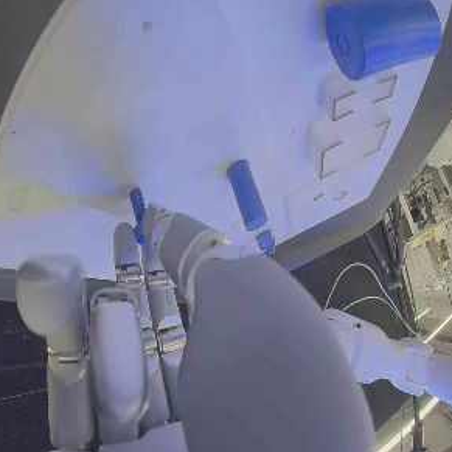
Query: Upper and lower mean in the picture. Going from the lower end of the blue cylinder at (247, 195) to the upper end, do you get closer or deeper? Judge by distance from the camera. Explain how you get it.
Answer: Ends: upper (235, 163); lower (258, 227)
Axis, lower to upper (right, down, forward): (-0.32, -0.84, 0.43)
Result: Deeper
